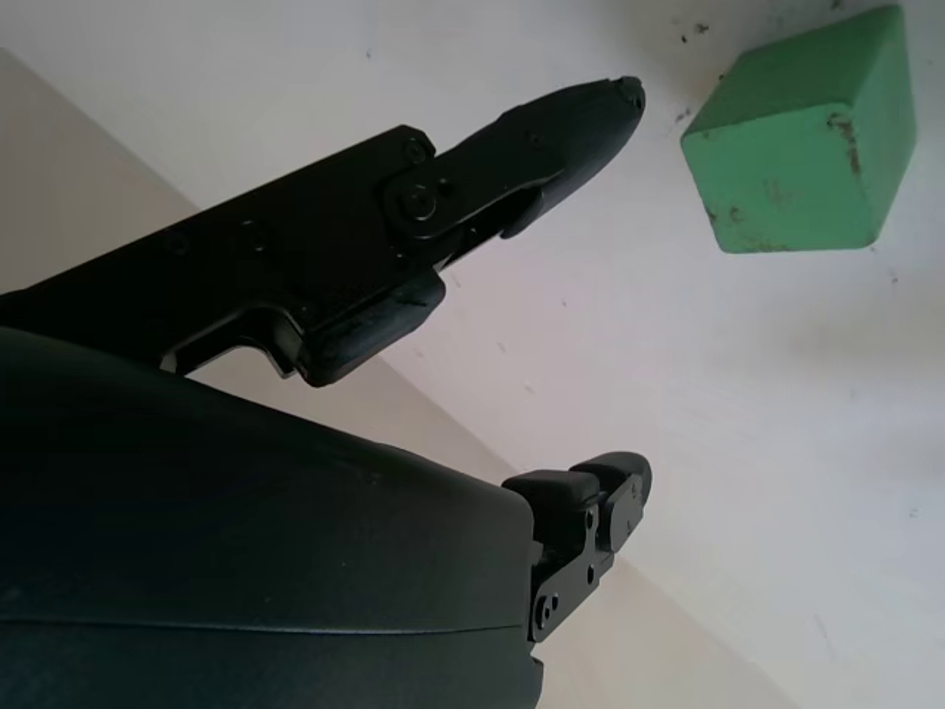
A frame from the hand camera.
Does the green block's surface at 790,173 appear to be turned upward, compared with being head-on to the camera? nope
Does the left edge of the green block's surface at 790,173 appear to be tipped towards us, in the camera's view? nope
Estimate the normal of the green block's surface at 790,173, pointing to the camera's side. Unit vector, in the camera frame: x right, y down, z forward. [-0.56, 0.71, -0.41]
